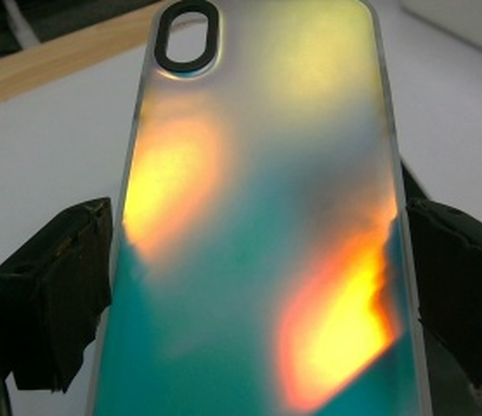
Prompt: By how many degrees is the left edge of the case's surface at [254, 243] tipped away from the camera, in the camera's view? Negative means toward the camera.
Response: 2

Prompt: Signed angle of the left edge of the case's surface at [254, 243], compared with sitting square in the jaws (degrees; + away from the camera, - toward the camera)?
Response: 7

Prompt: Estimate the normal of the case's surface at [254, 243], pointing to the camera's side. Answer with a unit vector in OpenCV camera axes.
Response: (-0.08, -0.19, -0.98)

